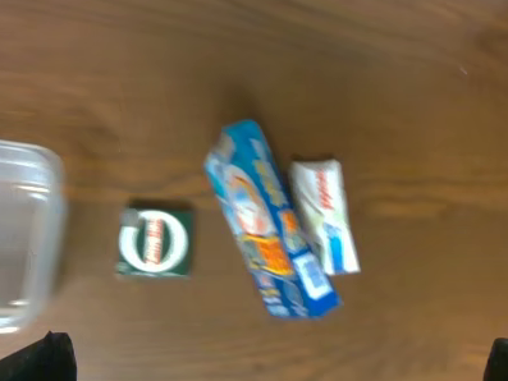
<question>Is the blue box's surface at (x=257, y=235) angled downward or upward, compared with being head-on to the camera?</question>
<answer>Downward.</answer>
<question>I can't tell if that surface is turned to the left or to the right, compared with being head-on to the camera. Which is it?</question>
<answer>To the left.</answer>
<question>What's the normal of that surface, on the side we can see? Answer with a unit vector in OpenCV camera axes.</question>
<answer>(-0.86, 0.33, -0.39)</answer>
